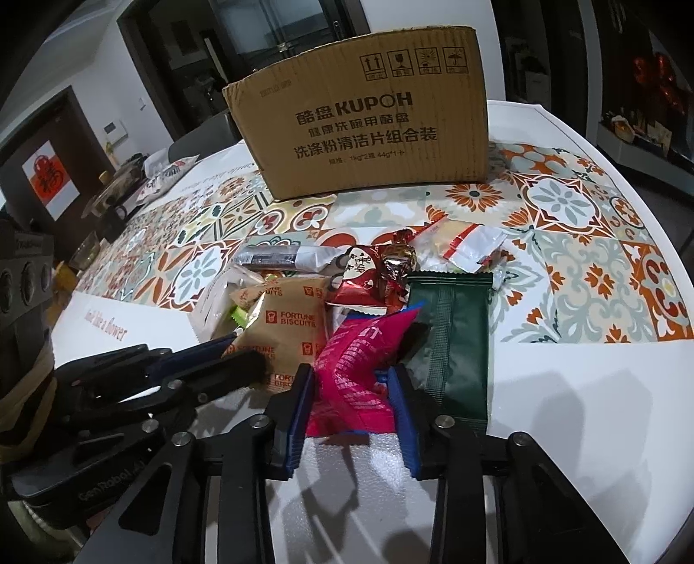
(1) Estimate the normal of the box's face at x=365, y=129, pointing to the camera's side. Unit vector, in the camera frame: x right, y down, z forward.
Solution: (-0.21, 0.79, -0.58)
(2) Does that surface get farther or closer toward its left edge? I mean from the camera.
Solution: farther
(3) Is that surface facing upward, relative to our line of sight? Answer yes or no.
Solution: no
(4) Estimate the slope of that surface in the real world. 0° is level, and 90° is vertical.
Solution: 88°
